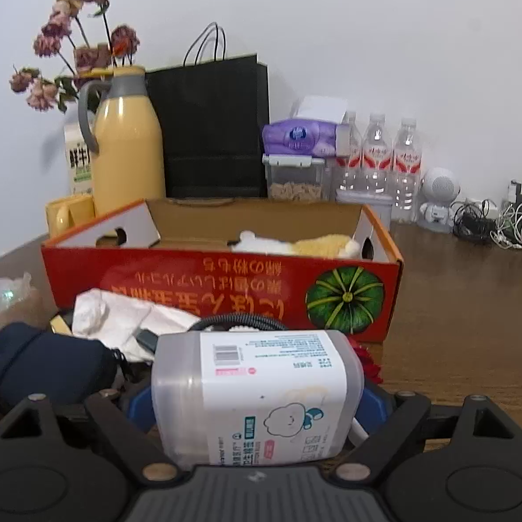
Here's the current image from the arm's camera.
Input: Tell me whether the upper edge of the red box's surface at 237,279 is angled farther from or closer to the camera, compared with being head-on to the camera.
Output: closer to the camera
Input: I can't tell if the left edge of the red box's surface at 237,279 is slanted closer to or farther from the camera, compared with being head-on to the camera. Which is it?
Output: farther from the camera
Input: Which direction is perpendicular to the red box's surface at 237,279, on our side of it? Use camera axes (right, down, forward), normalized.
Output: x=-0.18, y=0.39, z=-0.90
